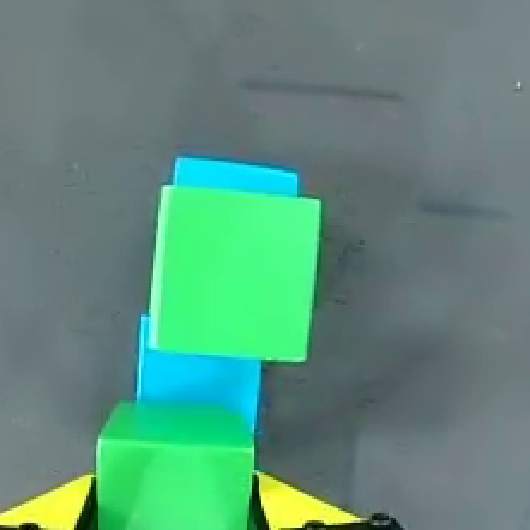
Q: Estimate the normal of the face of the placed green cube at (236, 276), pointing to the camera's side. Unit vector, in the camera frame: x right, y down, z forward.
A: x=0.15, y=0.01, z=-0.99
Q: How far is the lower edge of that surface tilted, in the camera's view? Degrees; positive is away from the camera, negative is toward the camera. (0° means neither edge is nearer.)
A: 2
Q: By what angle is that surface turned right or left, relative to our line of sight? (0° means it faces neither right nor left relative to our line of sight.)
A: 5 degrees right
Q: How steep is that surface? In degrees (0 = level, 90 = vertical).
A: 1 degree
